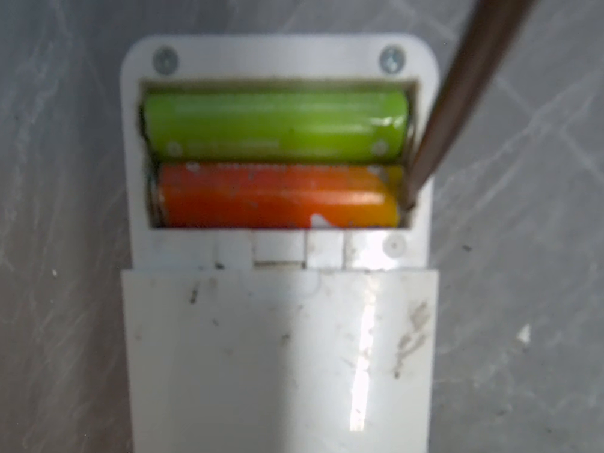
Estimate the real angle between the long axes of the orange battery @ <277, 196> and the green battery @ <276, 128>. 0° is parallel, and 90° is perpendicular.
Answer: 1°.
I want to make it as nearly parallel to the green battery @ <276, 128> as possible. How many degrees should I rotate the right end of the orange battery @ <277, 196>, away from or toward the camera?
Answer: Turn it 1° away from the camera.
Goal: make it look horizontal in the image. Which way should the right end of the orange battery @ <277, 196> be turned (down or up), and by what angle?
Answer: Turn it 1° up.
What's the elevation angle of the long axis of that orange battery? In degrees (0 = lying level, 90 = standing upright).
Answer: 21°.
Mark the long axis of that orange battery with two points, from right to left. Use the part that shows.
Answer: <401, 198> and <152, 195>
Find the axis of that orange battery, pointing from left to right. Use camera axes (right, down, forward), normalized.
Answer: x=1.00, y=0.02, z=0.04
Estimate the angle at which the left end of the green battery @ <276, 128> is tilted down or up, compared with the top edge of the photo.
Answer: 2° up.
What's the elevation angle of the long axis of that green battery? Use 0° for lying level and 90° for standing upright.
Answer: 22°.
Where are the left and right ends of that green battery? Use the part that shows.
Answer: <144, 123> and <407, 133>
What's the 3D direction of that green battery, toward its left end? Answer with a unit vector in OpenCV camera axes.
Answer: x=-1.00, y=-0.04, z=-0.05
